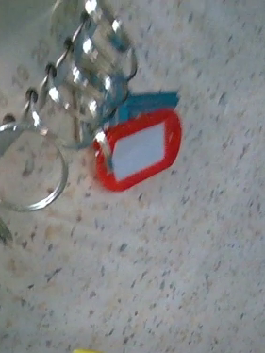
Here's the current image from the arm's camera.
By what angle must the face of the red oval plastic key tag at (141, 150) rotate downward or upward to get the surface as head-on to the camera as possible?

Turn it 6° up

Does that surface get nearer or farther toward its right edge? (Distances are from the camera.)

Farther

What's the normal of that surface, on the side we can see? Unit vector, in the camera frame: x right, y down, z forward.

x=0.82, y=0.11, z=-0.57

